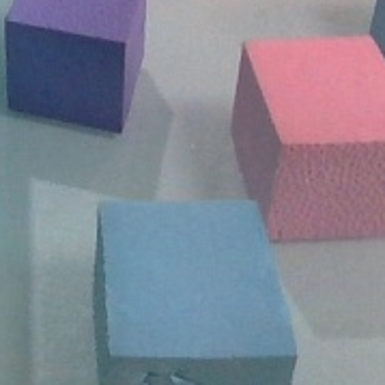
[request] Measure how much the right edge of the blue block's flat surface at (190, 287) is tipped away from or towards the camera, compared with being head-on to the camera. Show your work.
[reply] Normal (right, down, forward): (0.10, -0.62, -0.78)
Result: 7 degrees away
